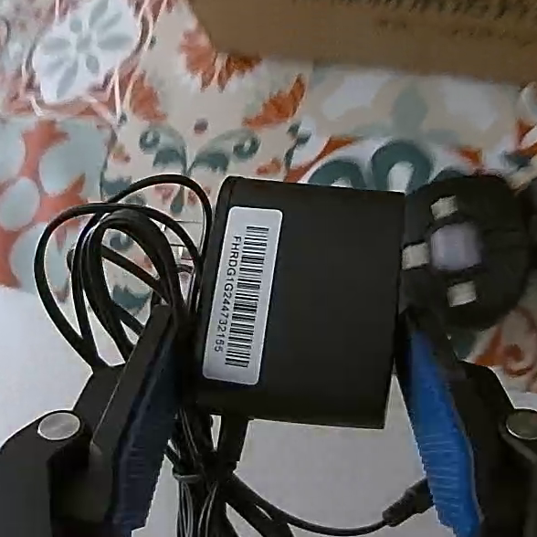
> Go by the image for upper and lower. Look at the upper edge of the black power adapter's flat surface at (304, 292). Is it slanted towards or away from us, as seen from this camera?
Away from us
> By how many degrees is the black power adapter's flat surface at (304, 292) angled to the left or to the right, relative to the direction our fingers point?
To the left by 5°
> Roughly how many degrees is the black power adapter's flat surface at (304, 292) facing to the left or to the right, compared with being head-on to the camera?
To the left by 3°
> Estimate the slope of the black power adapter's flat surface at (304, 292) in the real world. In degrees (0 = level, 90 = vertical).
10°
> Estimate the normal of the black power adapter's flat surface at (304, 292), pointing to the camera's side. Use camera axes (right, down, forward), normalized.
(-0.11, -0.22, -0.97)
